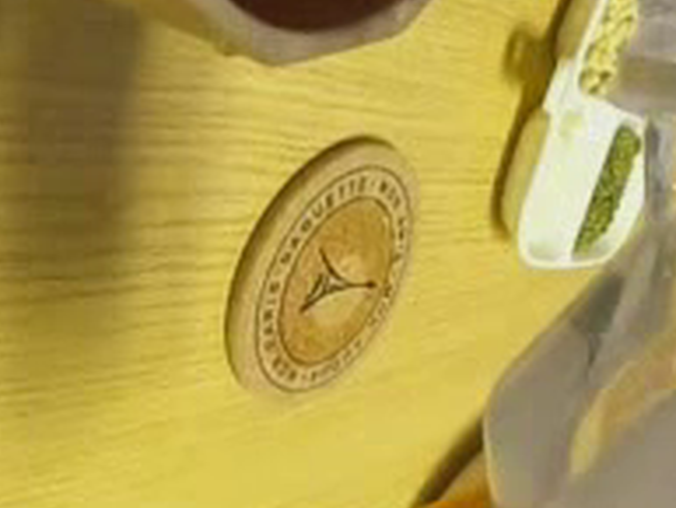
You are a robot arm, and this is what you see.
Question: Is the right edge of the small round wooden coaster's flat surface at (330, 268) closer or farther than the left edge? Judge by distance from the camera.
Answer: Farther

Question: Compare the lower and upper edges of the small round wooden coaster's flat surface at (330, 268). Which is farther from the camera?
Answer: Lower

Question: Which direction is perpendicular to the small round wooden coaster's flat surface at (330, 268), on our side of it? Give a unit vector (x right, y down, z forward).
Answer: x=0.81, y=0.28, z=-0.52

